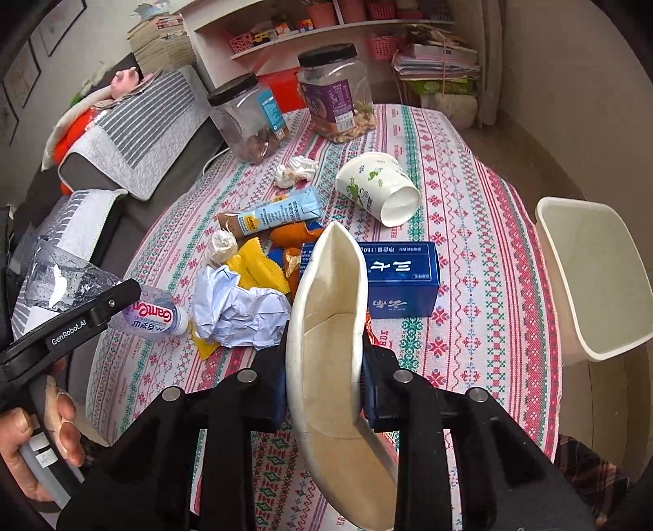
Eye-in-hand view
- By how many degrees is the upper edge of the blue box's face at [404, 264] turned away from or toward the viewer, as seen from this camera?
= 31 deg away.
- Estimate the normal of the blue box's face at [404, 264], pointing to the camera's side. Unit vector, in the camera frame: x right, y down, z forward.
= x=-0.23, y=-0.51, z=-0.83
